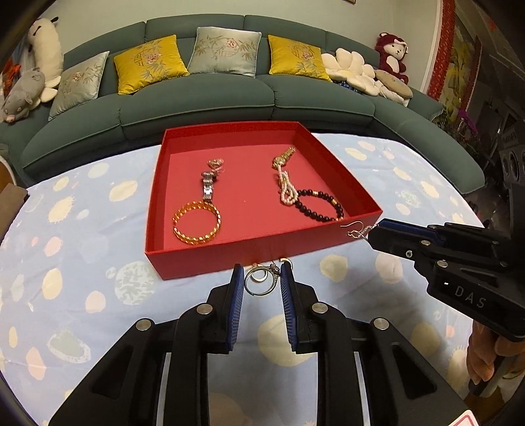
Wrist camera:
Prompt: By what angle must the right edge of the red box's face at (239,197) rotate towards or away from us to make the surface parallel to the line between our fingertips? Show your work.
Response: Normal (right, down, forward): (0.11, -0.68, -0.72)
Line between the fingertips: (1.00, 0.01, 0.01)
Result: turn it 6° towards us

